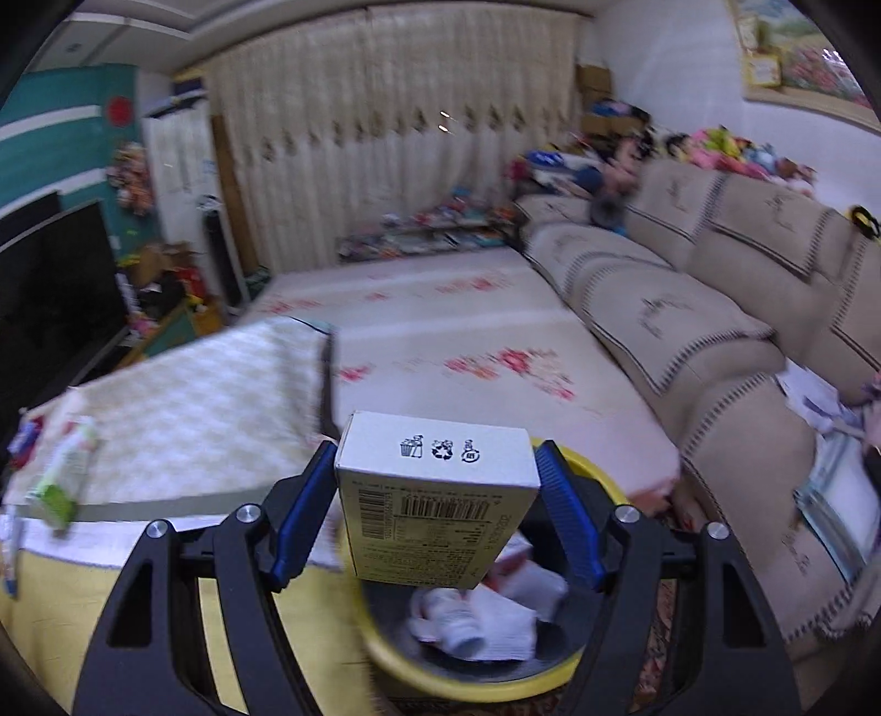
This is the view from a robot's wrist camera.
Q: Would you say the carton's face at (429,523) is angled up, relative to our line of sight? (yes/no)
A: no
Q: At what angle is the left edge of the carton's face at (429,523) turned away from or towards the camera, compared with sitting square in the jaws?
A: away from the camera by 1 degree
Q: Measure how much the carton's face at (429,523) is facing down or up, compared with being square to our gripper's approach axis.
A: down by 16 degrees
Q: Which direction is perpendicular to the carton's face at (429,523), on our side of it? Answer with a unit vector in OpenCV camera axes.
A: [0.00, 0.51, -0.86]
